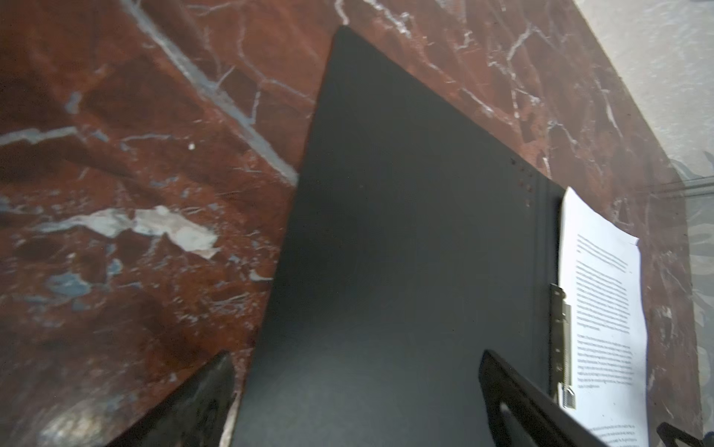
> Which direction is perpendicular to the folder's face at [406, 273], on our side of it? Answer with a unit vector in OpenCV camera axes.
(0.48, -0.12, -0.87)
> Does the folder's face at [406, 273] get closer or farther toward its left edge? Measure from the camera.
closer
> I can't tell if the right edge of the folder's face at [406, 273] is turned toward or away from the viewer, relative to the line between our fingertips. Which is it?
away
